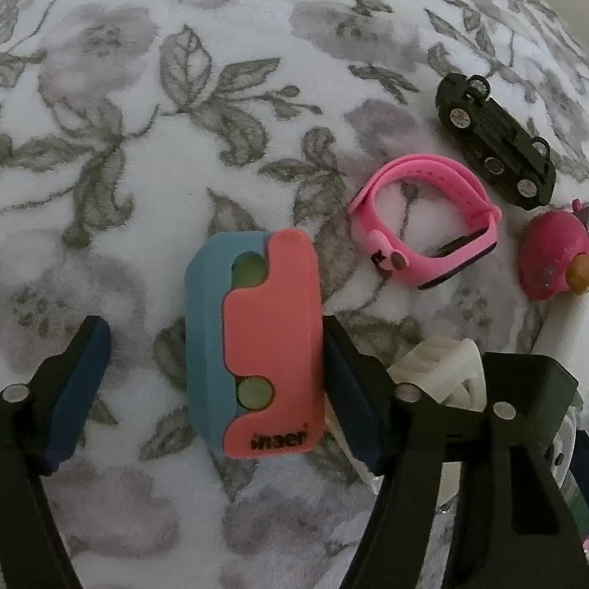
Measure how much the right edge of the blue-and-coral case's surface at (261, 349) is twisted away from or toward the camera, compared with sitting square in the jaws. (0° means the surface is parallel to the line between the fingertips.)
5° toward.
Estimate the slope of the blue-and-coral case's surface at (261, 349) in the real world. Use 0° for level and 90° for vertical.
3°.
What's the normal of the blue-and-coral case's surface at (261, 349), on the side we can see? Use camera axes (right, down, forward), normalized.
(0.16, -0.12, -0.98)
